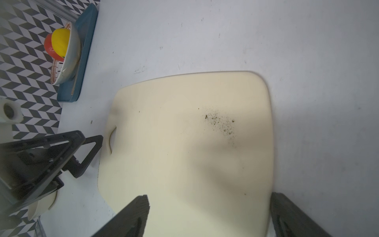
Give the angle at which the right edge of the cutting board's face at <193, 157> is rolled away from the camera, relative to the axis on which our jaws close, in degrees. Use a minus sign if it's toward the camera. -35
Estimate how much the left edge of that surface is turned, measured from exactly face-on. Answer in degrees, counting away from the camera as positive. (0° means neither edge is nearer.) 35
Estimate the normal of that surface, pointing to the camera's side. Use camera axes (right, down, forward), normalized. x=-0.59, y=-0.19, z=-0.78
